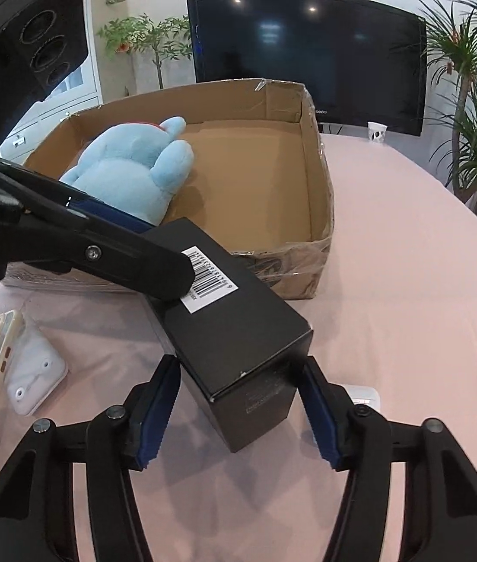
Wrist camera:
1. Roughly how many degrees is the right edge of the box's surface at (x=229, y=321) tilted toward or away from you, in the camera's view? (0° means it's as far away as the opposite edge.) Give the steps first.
Normal (right, down, forward): x=-0.07, y=-0.67, z=-0.74
Result: 7 degrees toward
